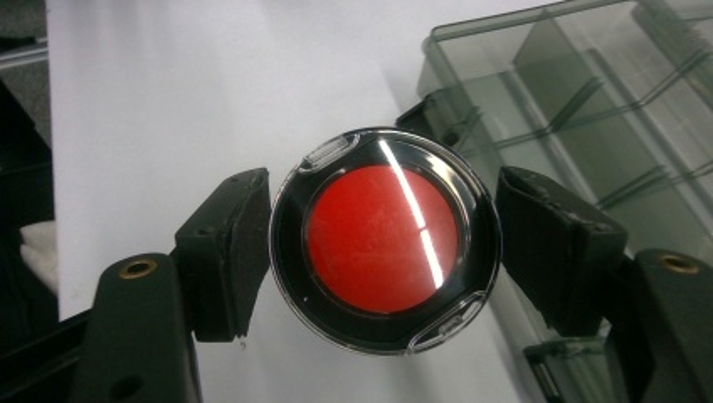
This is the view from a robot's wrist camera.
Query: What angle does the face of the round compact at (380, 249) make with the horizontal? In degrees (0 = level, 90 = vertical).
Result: 11 degrees
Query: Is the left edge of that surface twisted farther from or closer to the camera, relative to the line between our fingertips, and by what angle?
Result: 1 degree farther
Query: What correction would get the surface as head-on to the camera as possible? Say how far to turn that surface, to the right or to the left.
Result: turn it 4 degrees left
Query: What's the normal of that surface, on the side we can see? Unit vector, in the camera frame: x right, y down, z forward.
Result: (0.00, -0.22, -0.98)
